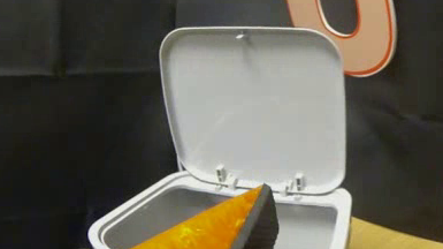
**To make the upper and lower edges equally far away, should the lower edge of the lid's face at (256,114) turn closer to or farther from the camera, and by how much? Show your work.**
Normal (right, down, forward): x=-0.38, y=0.38, z=-0.85
Result: turn it closer to the camera by 22°

